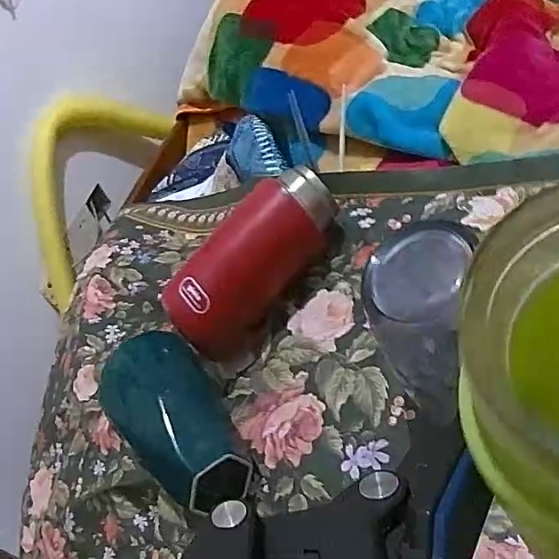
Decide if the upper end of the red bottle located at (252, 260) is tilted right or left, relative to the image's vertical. right
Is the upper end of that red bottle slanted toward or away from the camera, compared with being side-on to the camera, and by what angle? away by 2 degrees
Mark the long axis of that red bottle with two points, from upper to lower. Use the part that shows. (319, 178) and (193, 346)
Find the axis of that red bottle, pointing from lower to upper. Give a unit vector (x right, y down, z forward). [0.63, -0.77, 0.05]
